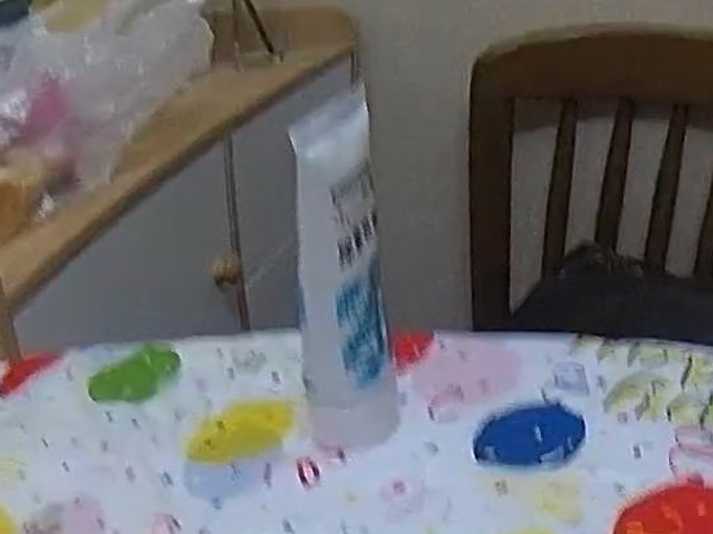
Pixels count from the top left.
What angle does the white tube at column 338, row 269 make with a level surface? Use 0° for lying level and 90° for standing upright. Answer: 86 degrees
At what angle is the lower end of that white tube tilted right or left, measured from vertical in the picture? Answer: 2 degrees right
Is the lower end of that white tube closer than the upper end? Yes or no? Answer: No
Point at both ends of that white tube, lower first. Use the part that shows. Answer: column 352, row 450 and column 337, row 89
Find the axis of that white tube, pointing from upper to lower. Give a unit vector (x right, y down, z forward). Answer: x=0.09, y=0.94, z=0.32
